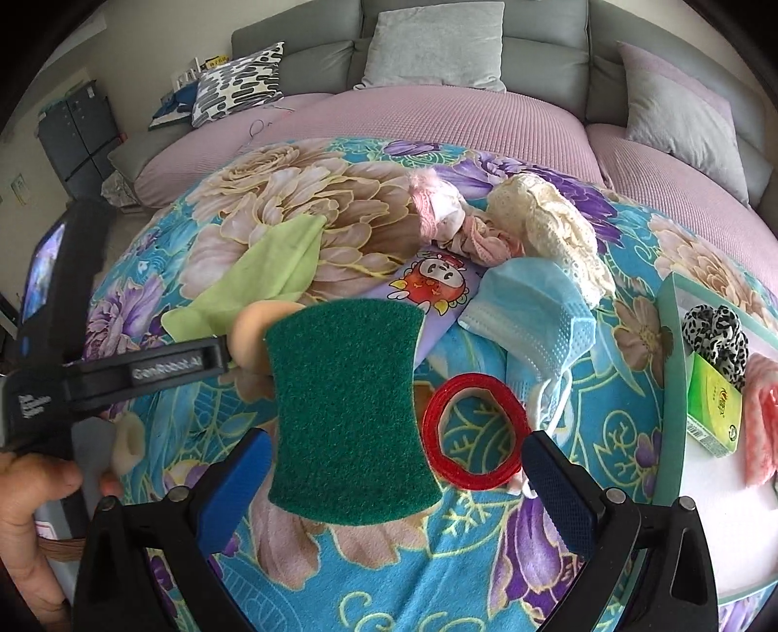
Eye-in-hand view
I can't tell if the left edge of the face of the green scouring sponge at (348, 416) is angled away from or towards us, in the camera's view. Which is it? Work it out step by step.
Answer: Normal (right, down, forward): [-0.10, -0.37, -0.92]
Result: Away
